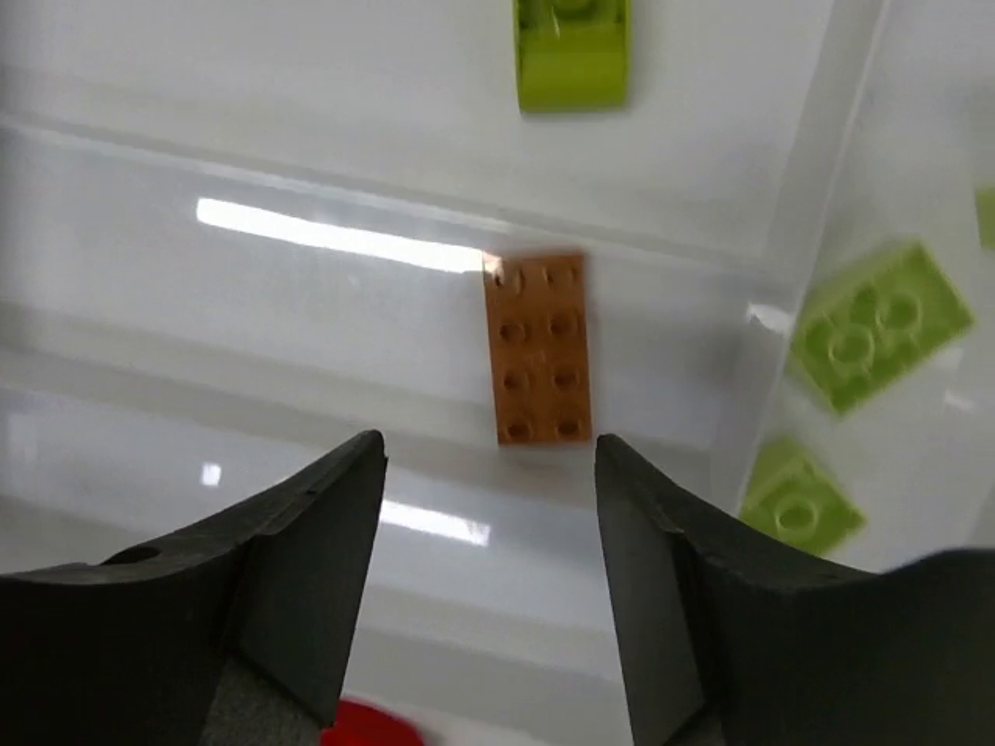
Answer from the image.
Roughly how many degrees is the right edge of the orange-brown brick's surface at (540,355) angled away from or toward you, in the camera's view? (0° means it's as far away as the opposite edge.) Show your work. Normal (right, down, forward): (-0.17, 0.18, -0.97)
Result: 6 degrees toward
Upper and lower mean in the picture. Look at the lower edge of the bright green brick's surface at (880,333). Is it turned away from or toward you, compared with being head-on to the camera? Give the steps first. Normal (right, down, forward): (-0.08, 0.19, -0.98)
Result: away
